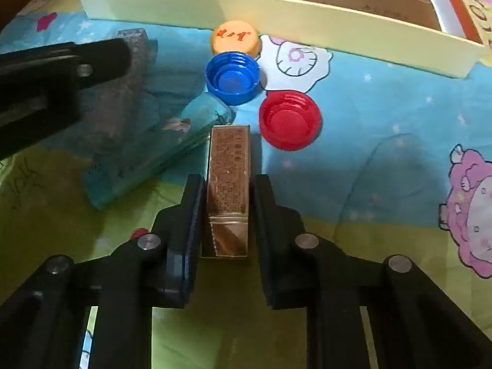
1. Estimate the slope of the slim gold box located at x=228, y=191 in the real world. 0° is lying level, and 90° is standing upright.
1°
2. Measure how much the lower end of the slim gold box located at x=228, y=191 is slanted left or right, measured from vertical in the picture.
left by 3°
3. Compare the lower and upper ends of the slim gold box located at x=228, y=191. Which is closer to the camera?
lower
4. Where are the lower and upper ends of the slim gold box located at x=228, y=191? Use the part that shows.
x=225, y=258 and x=232, y=124
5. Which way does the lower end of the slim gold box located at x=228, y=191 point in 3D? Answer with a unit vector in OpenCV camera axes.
(-0.02, 0.94, -0.34)
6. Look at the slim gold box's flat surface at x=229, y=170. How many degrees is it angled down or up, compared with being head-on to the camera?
up by 26°
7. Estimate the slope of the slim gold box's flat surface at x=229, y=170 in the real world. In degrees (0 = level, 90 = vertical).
2°
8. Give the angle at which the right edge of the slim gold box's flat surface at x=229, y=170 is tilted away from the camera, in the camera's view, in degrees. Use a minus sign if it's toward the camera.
-5
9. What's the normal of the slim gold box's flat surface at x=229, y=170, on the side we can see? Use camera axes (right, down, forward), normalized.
(-0.03, -0.39, -0.92)
